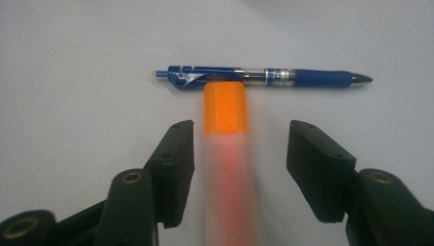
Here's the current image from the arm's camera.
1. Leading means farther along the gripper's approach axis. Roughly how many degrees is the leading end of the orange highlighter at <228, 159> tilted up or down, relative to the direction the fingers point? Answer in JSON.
{"direction": "up", "degrees": 53}
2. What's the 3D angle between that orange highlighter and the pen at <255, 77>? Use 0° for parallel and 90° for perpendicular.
87°.
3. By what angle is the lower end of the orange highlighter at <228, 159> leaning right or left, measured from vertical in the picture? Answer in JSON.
{"direction": "right", "degrees": 2}
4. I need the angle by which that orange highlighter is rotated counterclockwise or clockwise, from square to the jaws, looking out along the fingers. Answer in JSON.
{"direction": "counterclockwise", "degrees": 1}
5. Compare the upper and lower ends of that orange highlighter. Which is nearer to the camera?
Lower.
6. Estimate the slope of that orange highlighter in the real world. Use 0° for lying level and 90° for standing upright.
5°.
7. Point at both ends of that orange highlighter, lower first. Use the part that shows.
<231, 245> and <225, 81>
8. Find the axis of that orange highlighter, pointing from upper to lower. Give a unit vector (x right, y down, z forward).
(0.02, 0.94, -0.33)
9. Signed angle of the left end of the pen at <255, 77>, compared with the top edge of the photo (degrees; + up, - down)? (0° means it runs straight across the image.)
2
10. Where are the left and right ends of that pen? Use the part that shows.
<155, 74> and <372, 80>
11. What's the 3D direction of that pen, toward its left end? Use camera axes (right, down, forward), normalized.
(-1.00, -0.03, 0.01)
